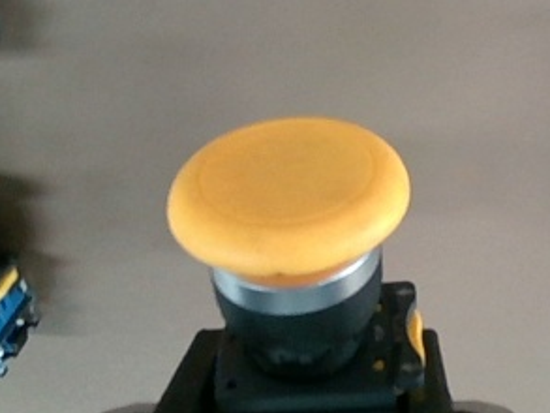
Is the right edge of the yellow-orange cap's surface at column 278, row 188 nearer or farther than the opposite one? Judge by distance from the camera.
Nearer.
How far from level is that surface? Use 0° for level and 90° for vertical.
82 degrees.
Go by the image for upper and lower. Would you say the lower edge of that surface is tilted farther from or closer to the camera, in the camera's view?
Closer to the camera.
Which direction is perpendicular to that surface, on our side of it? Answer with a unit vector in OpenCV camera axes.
[-0.11, -0.74, -0.67]
